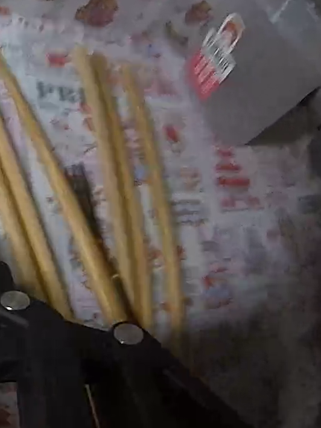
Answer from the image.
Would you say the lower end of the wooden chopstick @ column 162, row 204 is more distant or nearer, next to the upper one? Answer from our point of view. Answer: Nearer.
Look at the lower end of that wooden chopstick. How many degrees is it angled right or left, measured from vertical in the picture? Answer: Right by 11 degrees.
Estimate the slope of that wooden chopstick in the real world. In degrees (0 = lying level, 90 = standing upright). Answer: 0 degrees.
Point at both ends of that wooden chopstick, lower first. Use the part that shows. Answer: column 178, row 346 and column 125, row 64
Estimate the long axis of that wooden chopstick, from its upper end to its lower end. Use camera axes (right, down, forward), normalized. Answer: [0.20, 0.93, -0.30]
